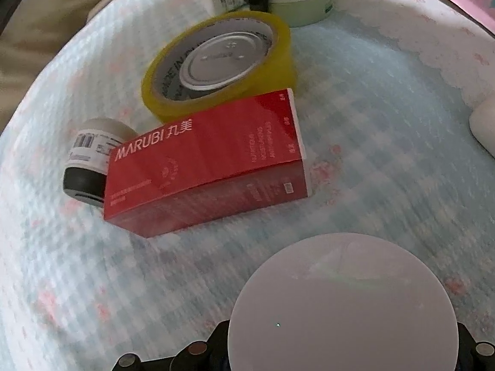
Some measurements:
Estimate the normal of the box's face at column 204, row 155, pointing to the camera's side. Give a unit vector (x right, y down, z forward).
x=-0.28, y=-0.38, z=-0.88
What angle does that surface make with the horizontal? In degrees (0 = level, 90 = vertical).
3 degrees
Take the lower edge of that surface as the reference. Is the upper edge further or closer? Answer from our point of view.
further
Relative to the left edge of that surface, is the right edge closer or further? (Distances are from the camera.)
closer
